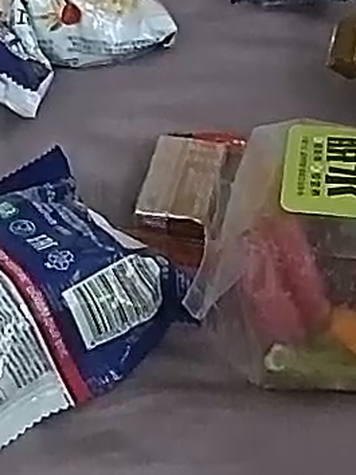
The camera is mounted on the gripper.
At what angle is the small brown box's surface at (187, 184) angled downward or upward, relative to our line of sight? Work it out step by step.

Normal (right, down, forward): [-0.01, -0.66, -0.75]
Result: up by 45 deg

